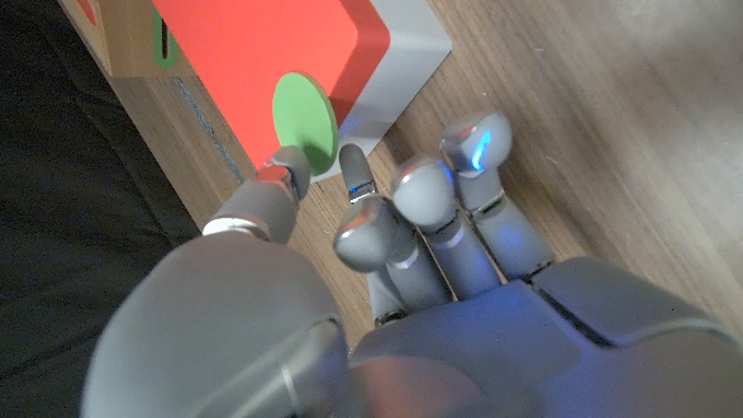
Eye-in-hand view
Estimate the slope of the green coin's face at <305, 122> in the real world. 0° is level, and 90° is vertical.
5°
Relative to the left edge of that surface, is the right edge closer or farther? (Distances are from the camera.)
Closer
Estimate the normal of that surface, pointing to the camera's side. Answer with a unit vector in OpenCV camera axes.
[-0.65, 0.25, -0.72]
